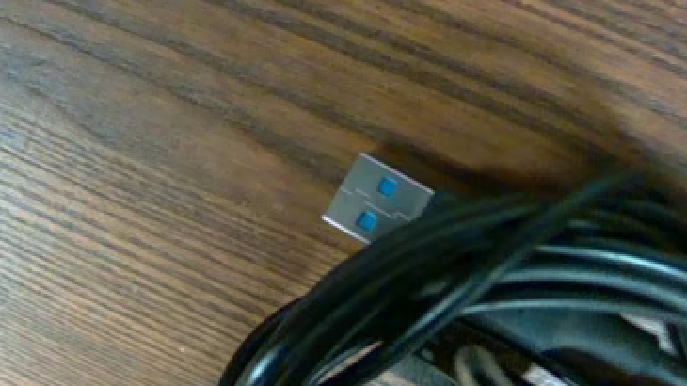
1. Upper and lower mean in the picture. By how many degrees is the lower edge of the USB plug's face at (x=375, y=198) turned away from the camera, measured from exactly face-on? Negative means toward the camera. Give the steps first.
Normal (right, down, forward): (-0.12, 0.19, -0.97)
Result: 11
